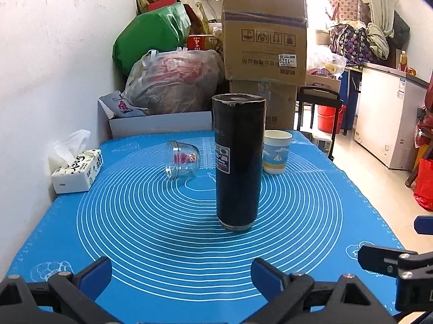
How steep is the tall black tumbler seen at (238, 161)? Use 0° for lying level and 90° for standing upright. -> 88 degrees
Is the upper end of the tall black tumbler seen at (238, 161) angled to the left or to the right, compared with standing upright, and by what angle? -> 2 degrees to the left
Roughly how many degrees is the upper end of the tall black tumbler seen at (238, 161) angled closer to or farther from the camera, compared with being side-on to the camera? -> 26 degrees closer to the camera
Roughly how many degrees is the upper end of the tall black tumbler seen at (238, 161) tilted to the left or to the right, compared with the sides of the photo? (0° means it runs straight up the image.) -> 0 degrees
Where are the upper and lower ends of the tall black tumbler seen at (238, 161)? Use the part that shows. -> (237, 93) and (237, 230)
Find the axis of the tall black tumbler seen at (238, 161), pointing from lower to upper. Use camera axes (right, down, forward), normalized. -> x=-0.04, y=-0.91, z=-0.40
